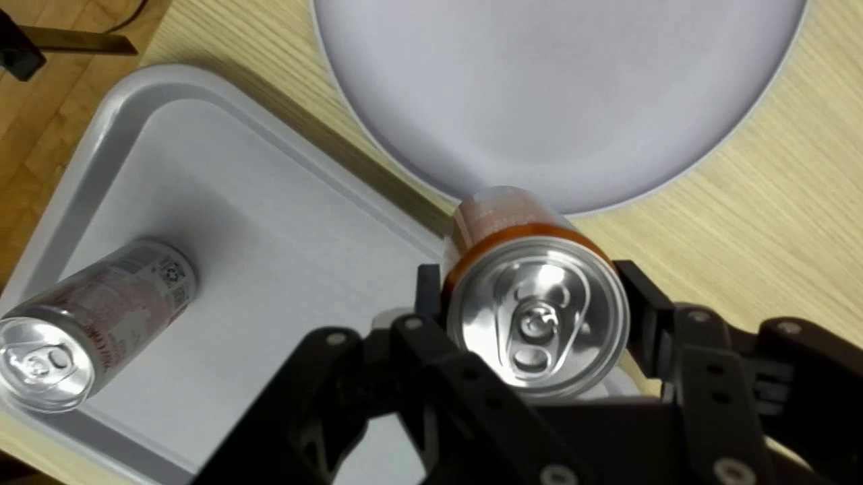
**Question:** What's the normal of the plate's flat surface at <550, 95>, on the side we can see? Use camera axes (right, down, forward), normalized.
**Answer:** (-0.03, 0.34, -0.94)

